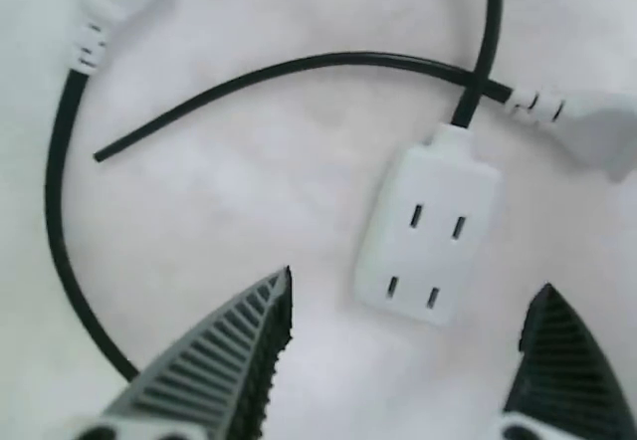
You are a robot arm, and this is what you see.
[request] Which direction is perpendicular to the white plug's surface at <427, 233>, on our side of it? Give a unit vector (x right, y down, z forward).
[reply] x=-0.09, y=0.29, z=-0.95
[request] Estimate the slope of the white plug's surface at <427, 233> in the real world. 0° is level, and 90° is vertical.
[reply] 2°
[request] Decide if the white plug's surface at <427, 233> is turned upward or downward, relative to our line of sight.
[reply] down
